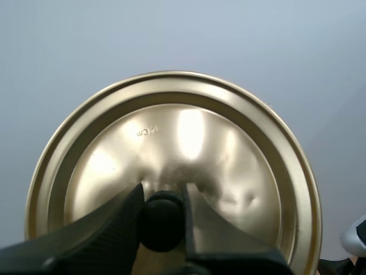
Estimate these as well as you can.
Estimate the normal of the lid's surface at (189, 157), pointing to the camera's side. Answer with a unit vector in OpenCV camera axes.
x=-0.10, y=-0.11, z=-0.99
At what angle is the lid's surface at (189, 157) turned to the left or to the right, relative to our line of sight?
4 deg left.
